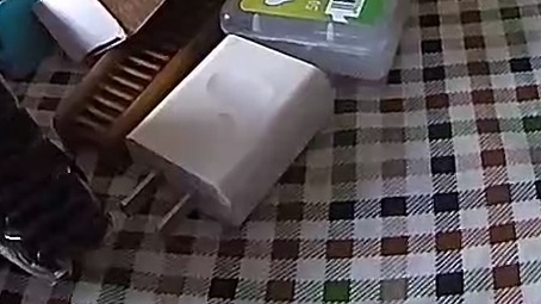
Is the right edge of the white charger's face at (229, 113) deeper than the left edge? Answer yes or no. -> no
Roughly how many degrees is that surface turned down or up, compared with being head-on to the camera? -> 39 deg up
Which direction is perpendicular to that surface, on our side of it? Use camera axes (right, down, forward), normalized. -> (-0.15, -0.57, -0.81)
